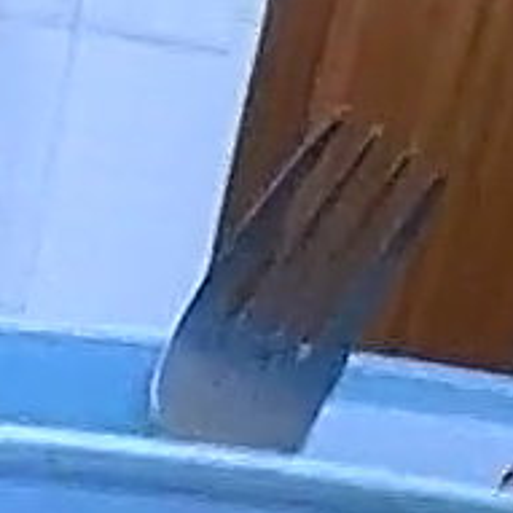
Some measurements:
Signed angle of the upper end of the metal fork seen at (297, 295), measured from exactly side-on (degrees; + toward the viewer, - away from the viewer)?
5
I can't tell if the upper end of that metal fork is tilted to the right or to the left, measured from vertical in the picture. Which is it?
Right.
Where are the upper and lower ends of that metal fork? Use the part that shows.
(394, 140) and (203, 454)
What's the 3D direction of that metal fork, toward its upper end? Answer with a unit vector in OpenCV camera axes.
(0.48, -0.87, -0.07)
